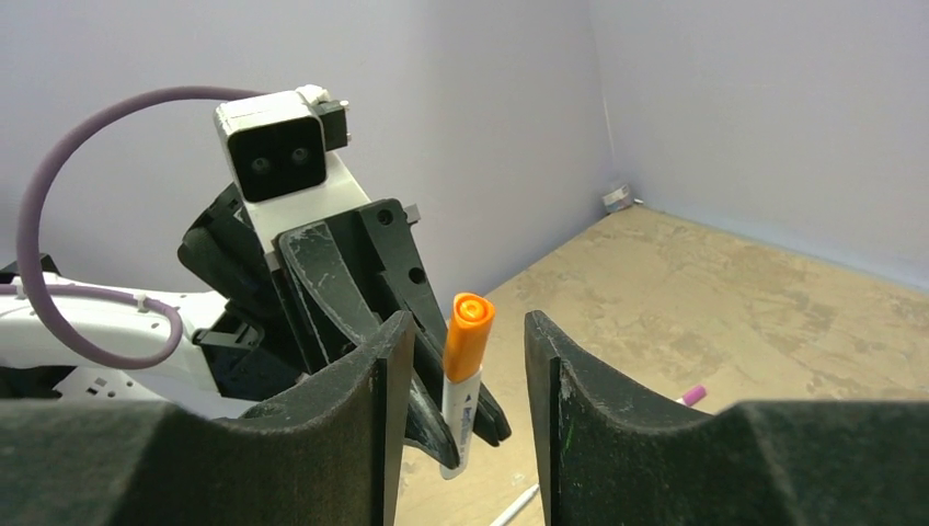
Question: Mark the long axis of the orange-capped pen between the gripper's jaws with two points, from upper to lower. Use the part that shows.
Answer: (468, 293) and (457, 479)

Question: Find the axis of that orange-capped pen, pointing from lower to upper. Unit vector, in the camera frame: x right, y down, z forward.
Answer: [0.04, -0.76, -0.65]

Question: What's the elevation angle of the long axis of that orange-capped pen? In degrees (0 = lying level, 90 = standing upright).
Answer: 67°

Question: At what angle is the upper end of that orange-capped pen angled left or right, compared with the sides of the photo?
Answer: right by 3°

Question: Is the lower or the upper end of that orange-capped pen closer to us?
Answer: upper

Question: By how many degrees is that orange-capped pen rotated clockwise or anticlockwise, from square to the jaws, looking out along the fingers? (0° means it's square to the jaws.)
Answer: clockwise by 3°

